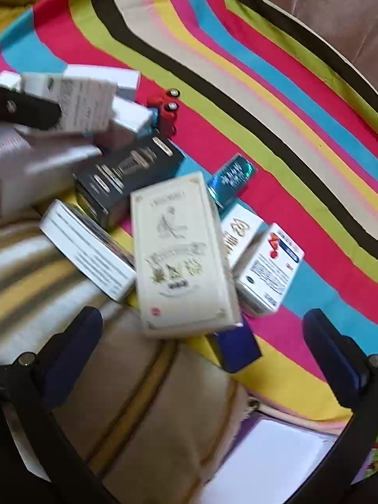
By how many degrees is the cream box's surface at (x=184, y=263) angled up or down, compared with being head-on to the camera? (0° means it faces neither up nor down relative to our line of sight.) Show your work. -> Normal (right, down, forward): [-0.29, -0.29, -0.91]
Result: 15 degrees up
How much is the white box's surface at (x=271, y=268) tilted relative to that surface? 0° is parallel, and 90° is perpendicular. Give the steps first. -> Normal (right, down, forward): [0.32, -0.29, -0.90]
Other normal: [-0.29, -0.29, -0.91]
Result: 35 degrees
